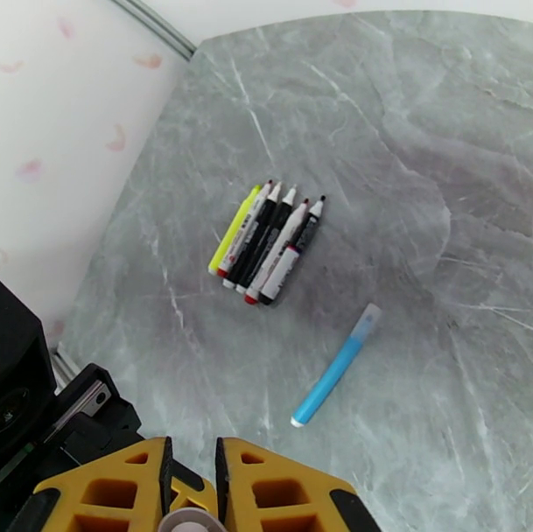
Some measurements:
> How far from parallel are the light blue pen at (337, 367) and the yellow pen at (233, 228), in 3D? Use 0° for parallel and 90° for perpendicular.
4 degrees.
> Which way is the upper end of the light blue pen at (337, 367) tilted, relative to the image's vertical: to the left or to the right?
To the right.
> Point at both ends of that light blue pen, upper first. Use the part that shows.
(376, 306) and (294, 426)
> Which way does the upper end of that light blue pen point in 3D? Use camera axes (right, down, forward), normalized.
(0.53, -0.85, 0.02)
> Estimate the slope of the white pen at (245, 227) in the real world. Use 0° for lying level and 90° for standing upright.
1 degree.
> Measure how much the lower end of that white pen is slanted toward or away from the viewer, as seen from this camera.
Toward the viewer by 8 degrees.
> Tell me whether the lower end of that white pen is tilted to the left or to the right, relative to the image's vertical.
To the left.
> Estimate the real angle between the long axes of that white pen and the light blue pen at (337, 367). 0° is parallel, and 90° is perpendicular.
6 degrees.
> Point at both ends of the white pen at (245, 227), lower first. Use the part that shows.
(220, 276) and (269, 179)
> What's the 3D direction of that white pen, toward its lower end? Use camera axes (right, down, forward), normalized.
(-0.46, 0.89, -0.07)
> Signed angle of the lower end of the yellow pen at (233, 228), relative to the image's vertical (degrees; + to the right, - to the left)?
-29
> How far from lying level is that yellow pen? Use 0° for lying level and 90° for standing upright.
1 degree.
